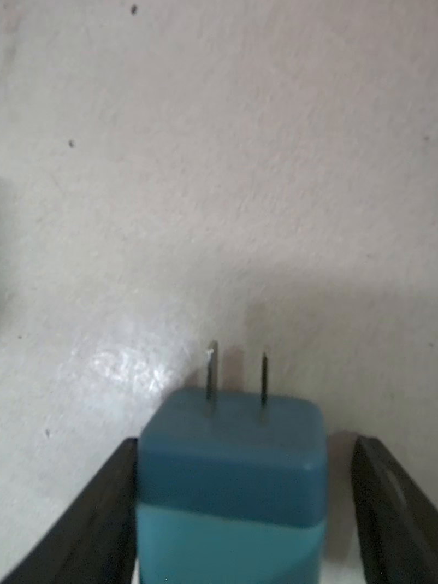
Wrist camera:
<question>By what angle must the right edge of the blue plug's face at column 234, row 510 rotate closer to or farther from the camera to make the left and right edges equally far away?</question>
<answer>turn it 9° farther from the camera</answer>
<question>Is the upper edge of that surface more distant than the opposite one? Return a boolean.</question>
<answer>false</answer>
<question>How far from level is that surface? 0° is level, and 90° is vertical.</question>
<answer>4°</answer>
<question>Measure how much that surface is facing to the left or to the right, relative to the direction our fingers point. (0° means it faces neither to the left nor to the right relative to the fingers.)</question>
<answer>6° to the left</answer>
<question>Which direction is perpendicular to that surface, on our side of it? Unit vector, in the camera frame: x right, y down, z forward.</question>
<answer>[-0.18, 0.11, -0.98]</answer>
